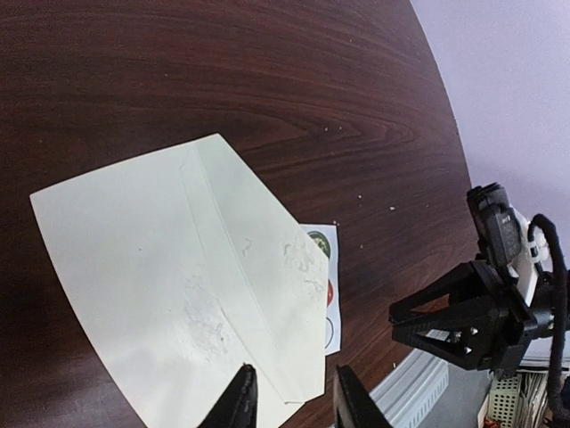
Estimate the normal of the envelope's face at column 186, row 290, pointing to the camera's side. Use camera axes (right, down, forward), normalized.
x=0.60, y=-0.14, z=-0.79

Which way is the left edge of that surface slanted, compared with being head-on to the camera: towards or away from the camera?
towards

